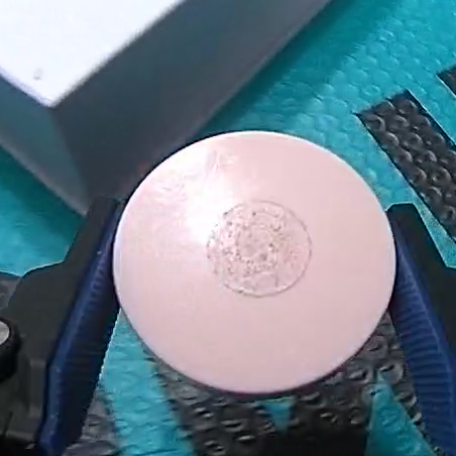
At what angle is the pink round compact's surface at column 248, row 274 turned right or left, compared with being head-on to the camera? 0°.
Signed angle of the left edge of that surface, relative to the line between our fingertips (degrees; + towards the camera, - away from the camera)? -1
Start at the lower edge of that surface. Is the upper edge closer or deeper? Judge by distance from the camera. Deeper.
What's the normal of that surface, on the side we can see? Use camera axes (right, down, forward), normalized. [-0.02, -0.38, -0.92]
